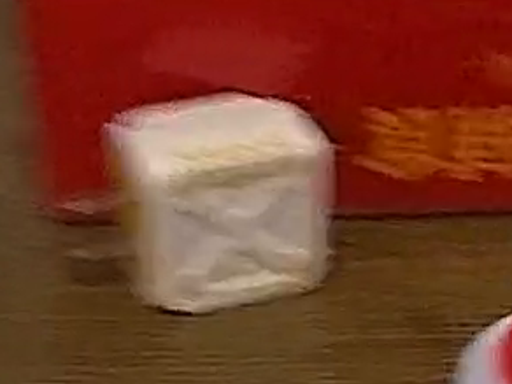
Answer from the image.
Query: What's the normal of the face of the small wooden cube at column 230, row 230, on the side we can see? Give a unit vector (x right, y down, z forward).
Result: (0.30, 0.46, -0.84)
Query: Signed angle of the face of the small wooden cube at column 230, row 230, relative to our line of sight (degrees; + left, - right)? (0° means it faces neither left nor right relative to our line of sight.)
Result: -19
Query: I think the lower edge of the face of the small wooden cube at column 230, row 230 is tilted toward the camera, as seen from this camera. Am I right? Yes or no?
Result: No
